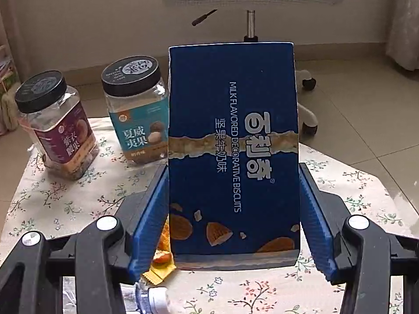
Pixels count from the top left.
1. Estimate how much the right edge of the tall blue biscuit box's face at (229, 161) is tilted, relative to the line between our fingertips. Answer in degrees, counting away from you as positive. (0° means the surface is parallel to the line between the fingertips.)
-1
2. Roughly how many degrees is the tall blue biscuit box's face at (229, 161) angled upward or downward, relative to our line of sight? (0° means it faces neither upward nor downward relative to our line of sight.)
2° downward
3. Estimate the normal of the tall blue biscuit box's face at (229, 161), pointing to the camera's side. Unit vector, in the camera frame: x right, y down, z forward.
(-0.10, 0.02, -1.00)
